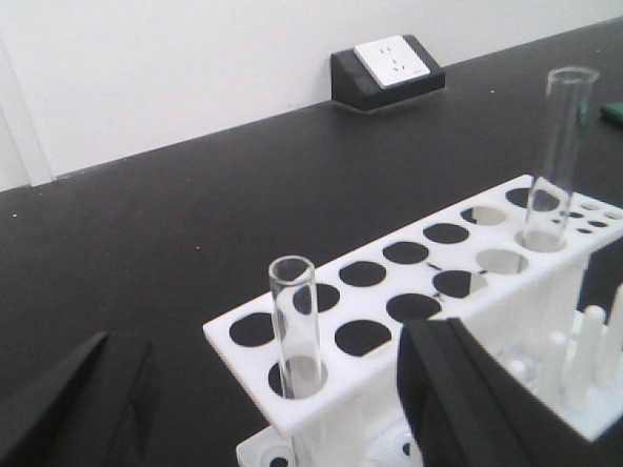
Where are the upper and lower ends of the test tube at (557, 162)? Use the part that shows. (578, 66) and (538, 251)
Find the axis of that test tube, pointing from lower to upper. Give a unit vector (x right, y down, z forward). [-0.08, -0.81, -0.58]
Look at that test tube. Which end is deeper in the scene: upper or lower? The lower end.
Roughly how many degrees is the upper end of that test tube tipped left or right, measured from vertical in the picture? Right by 12 degrees.
